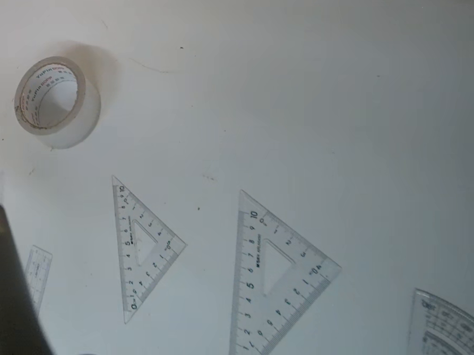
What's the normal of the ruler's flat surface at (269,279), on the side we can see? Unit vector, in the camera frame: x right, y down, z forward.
x=-0.10, y=-0.25, z=-0.96
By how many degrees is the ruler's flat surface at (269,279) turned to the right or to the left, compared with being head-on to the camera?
4° left
